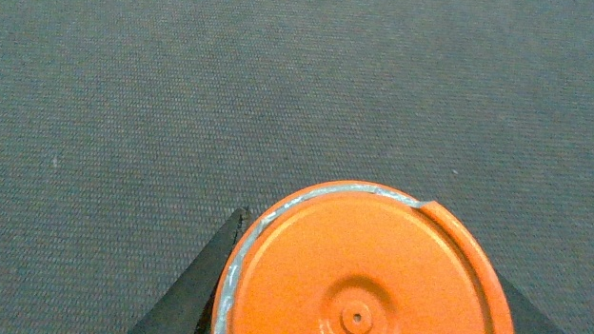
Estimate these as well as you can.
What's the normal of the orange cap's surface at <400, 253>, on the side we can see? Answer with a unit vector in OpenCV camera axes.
x=0.03, y=-0.42, z=-0.91

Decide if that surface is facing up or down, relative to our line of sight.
Up.

